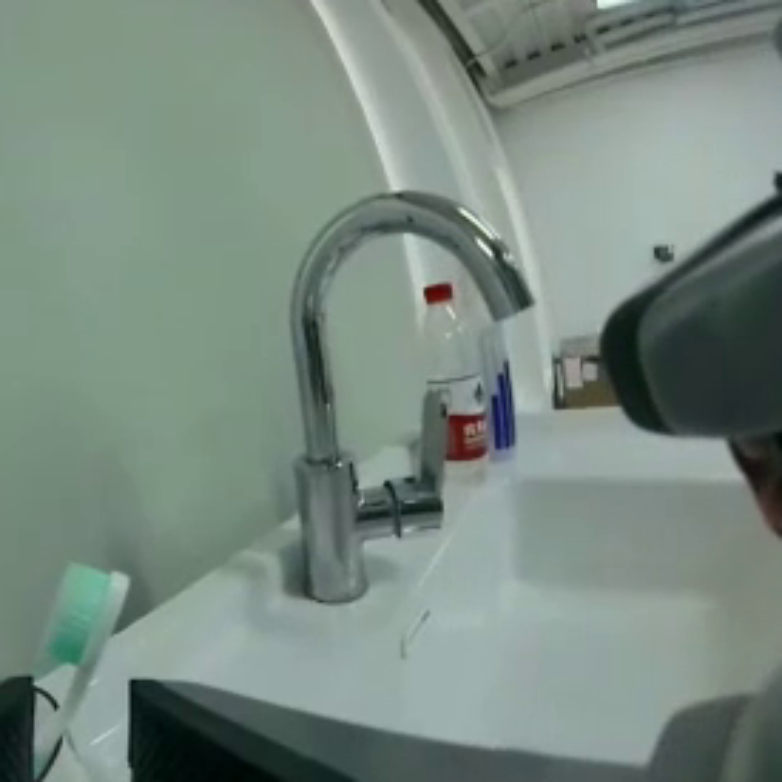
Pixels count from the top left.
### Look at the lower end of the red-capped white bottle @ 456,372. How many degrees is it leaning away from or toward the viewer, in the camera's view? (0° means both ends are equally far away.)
0°

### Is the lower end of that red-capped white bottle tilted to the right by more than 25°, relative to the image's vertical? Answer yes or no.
no

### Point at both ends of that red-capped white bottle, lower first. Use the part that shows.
475,462 and 430,285

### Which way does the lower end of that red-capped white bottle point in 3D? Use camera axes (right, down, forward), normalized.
[0.25, 0.97, 0.01]

